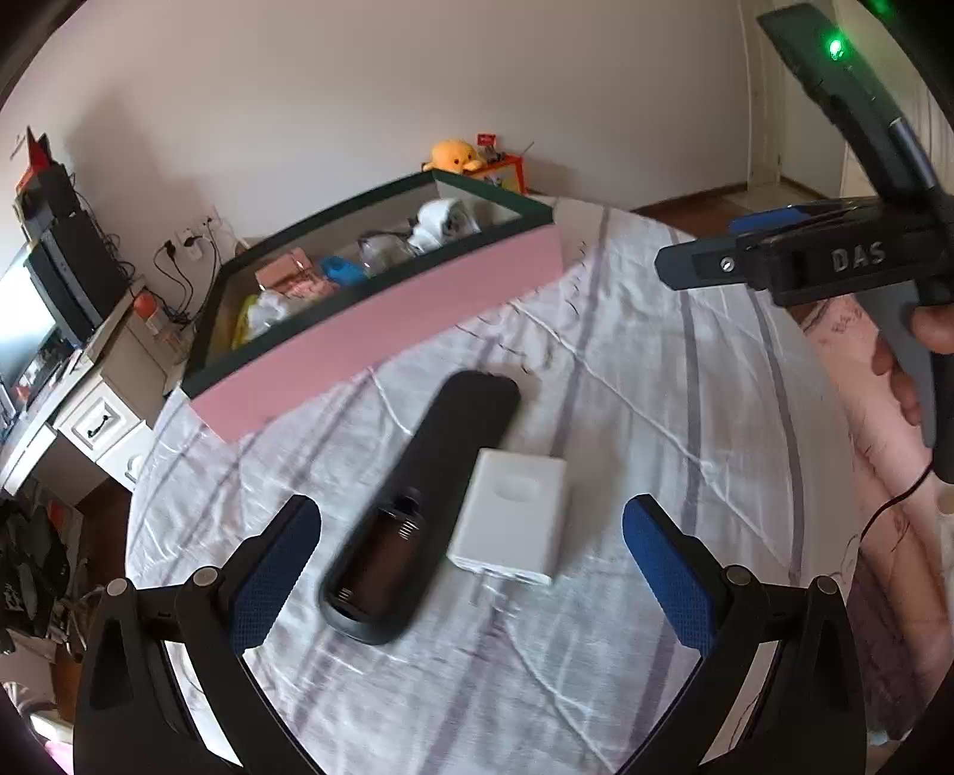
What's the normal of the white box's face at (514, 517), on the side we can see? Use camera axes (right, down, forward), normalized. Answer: x=-0.17, y=-0.66, z=-0.73
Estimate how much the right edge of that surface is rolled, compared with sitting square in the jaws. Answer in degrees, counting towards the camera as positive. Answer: 12
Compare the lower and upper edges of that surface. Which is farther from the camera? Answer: Upper.
